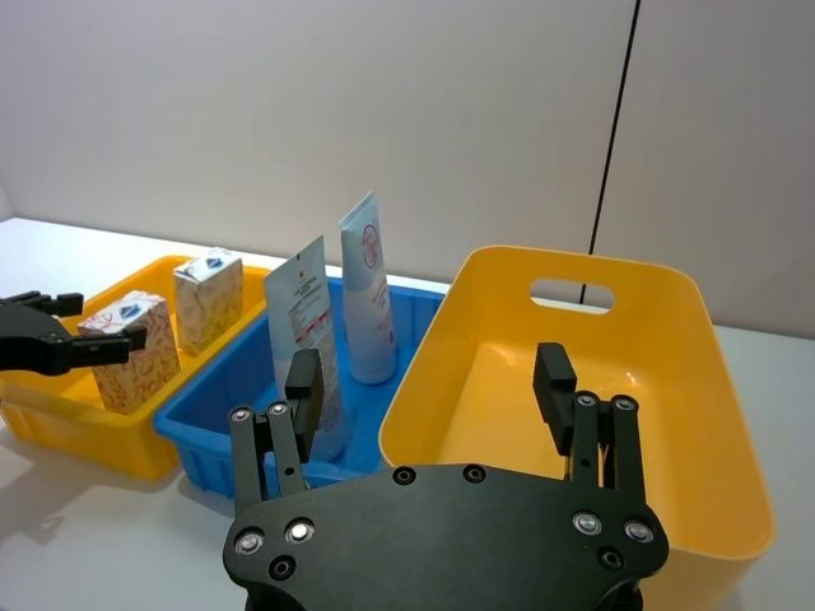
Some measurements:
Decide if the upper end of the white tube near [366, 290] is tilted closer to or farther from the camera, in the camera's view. Closer.
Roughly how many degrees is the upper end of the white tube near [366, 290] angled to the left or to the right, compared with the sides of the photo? Left by 5°.
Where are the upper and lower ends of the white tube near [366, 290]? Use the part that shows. [358, 194] and [375, 384]
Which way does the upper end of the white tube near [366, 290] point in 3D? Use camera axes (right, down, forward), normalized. (-0.05, -0.88, -0.46)
